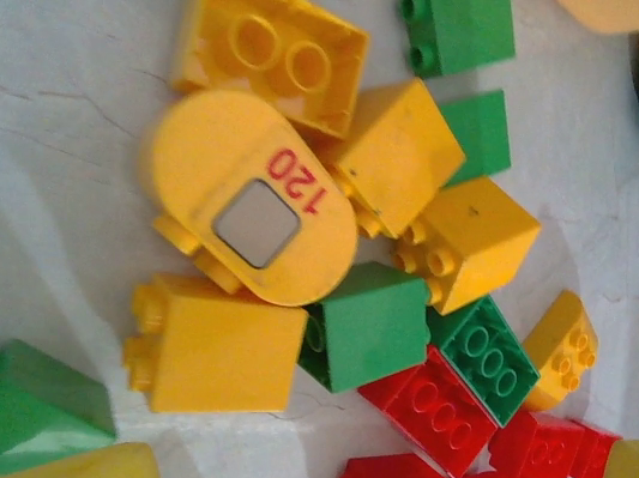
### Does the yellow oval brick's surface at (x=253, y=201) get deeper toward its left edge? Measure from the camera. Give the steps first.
Normal (right, down, forward): (0.43, 0.14, -0.89)
Result: no

